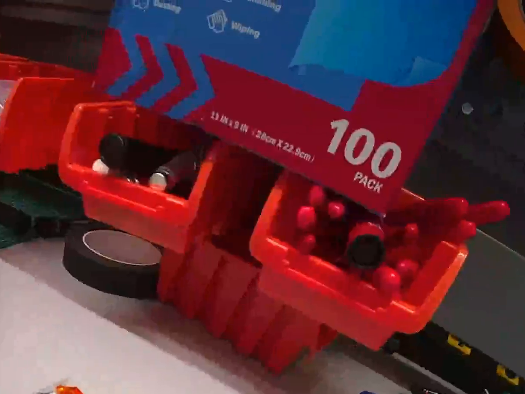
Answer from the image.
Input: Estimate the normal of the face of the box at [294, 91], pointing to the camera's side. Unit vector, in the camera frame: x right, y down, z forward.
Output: [-0.28, 0.14, -0.95]
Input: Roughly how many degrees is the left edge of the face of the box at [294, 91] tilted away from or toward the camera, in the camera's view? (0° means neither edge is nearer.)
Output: away by 13°
